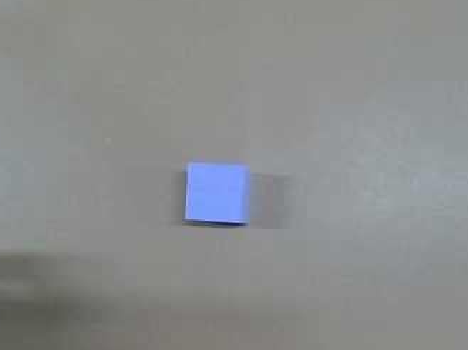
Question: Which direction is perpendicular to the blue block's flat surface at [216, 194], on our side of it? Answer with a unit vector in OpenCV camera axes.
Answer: x=-0.15, y=-0.10, z=-0.98

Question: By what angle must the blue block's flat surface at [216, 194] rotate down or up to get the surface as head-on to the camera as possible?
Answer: Turn it down by 4 deg

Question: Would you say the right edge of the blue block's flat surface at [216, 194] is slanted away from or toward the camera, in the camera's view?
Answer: Toward the camera

